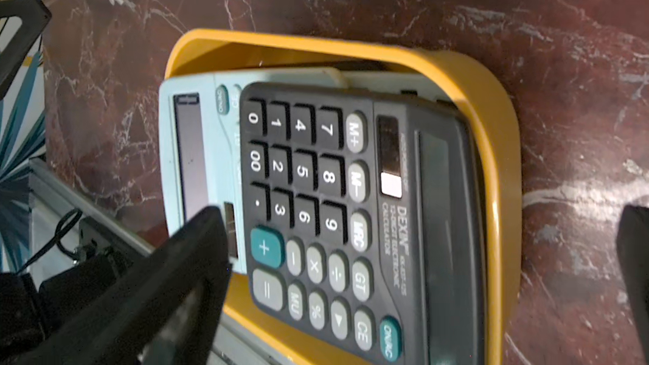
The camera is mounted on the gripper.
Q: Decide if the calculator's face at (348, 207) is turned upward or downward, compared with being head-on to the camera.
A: downward
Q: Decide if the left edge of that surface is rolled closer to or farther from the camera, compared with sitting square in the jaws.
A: farther from the camera
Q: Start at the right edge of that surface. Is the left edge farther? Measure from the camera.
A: yes
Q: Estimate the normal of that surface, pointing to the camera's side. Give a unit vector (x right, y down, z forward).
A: (-0.64, 0.34, -0.69)
